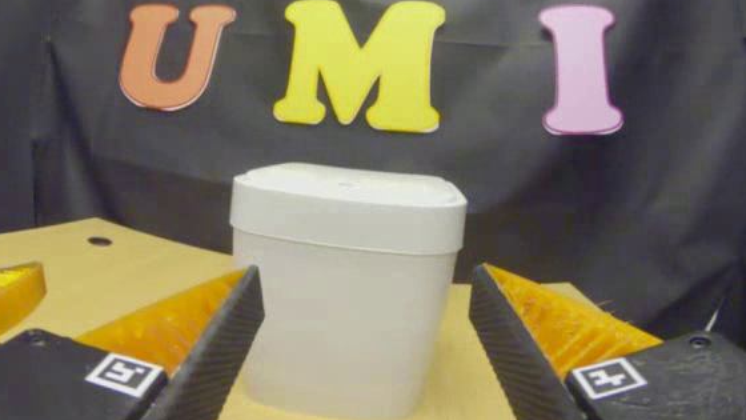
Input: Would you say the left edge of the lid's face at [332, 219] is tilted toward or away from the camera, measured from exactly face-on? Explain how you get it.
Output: Normal (right, down, forward): x=-0.07, y=0.19, z=-0.98
Result: away from the camera
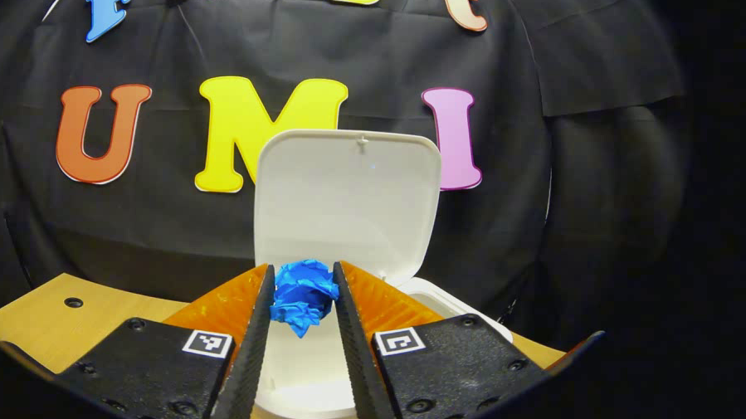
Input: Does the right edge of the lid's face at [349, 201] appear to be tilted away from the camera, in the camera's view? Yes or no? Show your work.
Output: Normal (right, down, forward): x=0.37, y=0.30, z=-0.88
Result: yes
